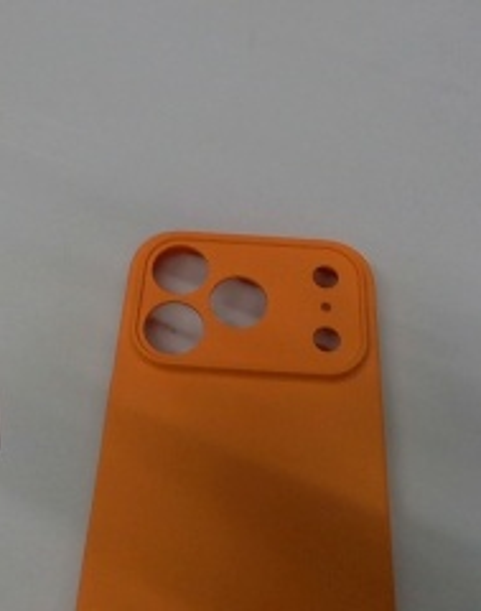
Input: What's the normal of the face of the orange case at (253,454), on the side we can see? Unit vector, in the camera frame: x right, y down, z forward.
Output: [0.04, -0.40, -0.92]
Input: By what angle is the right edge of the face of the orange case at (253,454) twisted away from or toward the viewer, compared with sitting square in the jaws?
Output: 2° toward
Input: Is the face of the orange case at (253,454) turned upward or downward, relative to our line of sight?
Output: Up
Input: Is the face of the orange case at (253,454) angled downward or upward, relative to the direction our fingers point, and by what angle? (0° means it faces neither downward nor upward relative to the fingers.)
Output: 41° up
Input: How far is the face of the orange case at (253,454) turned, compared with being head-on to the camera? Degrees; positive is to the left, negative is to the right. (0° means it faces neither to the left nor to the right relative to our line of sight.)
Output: -3
